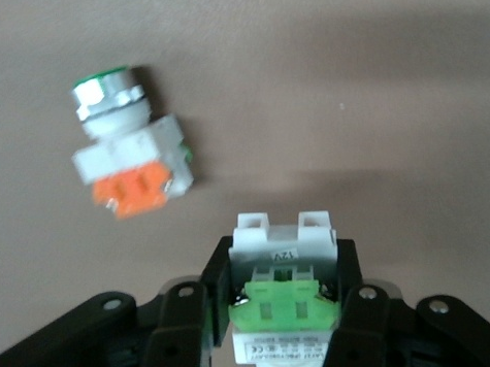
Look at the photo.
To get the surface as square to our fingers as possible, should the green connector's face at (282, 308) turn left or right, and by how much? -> Turn it left by 2 degrees.
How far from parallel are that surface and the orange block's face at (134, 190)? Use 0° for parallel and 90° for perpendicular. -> 5 degrees.
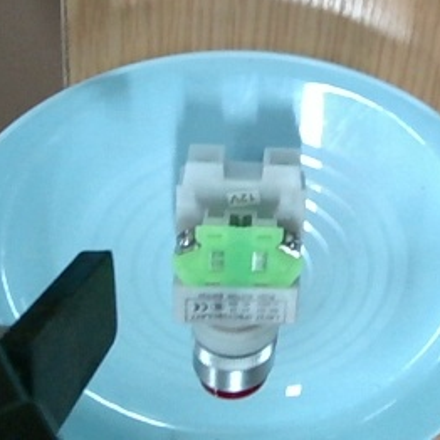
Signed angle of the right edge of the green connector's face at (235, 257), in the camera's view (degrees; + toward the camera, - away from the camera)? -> 3
